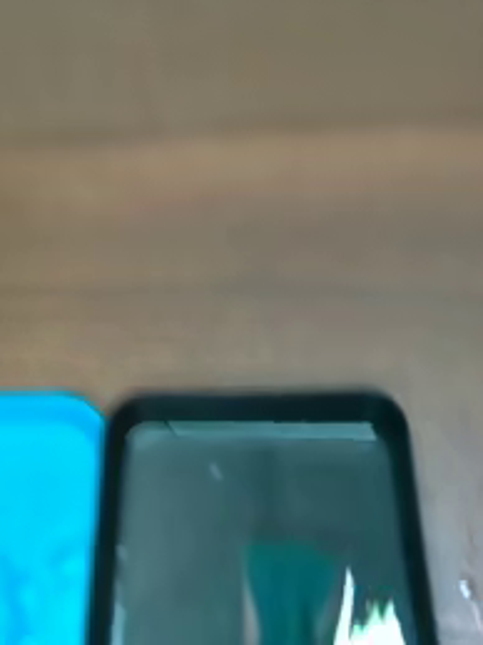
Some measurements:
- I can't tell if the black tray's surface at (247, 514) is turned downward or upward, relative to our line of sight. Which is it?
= Up.
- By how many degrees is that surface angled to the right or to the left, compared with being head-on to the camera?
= Left by 5 degrees.
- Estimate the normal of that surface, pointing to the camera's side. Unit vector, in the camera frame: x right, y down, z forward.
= (-0.10, -0.51, -0.85)
